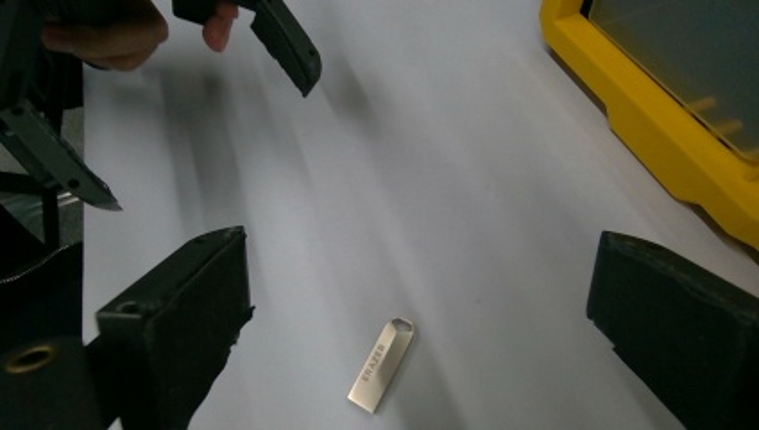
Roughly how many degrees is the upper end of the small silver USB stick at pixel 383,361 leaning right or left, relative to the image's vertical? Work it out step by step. Ends: upper 406,319; lower 359,406
Result: 28 degrees right
